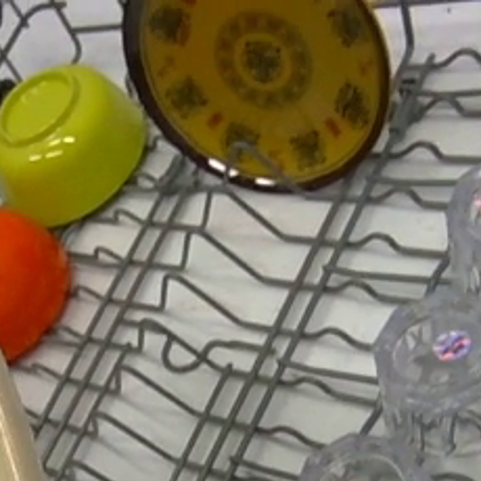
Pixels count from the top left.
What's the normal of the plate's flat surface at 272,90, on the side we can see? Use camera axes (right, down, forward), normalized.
x=-0.46, y=0.63, z=-0.63
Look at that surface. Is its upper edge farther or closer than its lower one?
closer
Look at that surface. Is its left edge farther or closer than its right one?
farther
